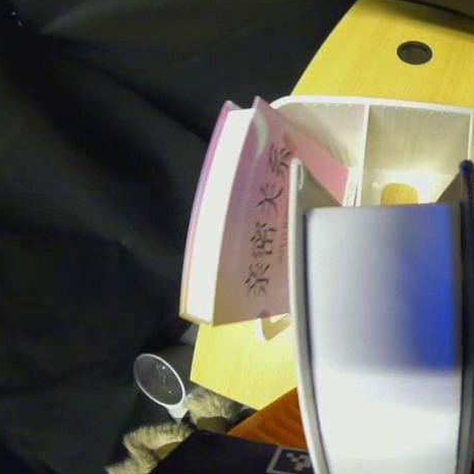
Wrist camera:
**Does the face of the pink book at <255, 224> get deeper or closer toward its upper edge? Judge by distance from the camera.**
Closer

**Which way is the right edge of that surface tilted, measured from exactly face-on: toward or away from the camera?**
Away from the camera

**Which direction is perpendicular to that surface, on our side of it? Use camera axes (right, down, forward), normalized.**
x=0.75, y=0.12, z=-0.65

